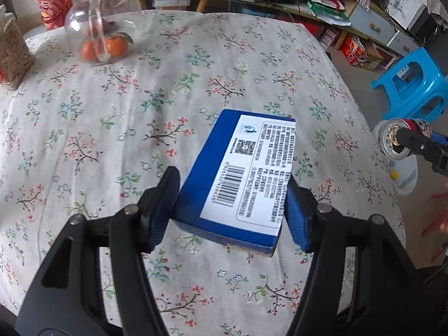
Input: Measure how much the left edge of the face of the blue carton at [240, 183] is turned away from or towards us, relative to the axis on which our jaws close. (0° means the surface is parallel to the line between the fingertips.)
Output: 5° away.
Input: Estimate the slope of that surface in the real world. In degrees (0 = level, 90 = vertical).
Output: 22°.
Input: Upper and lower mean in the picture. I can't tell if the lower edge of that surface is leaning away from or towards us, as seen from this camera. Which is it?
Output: Towards.
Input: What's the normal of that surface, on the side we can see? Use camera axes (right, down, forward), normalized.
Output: x=-0.09, y=-0.52, z=-0.85
